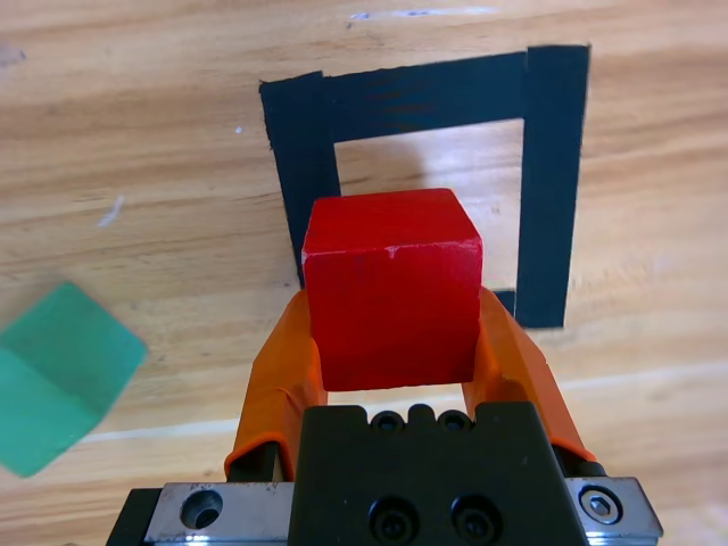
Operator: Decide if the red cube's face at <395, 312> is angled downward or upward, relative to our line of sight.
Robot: downward
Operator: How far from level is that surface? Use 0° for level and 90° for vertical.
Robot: 2 degrees
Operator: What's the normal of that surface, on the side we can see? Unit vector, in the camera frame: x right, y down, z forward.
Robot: x=0.01, y=0.44, z=-0.90
